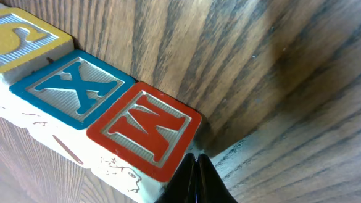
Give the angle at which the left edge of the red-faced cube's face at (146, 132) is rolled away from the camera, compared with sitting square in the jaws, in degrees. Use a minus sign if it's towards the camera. -16
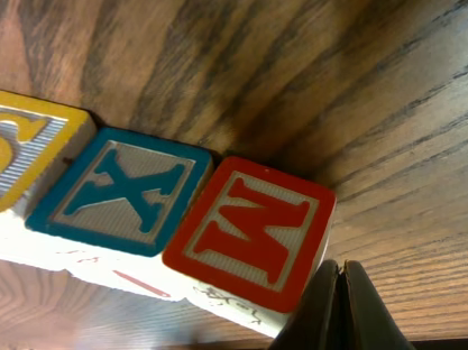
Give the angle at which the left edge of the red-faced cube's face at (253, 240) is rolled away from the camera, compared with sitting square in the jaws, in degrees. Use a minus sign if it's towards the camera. -9
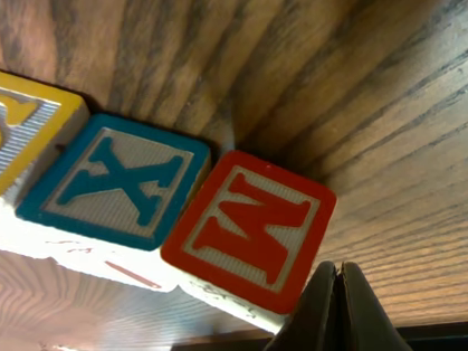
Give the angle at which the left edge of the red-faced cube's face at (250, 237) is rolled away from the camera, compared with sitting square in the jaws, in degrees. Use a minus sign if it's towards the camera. -14
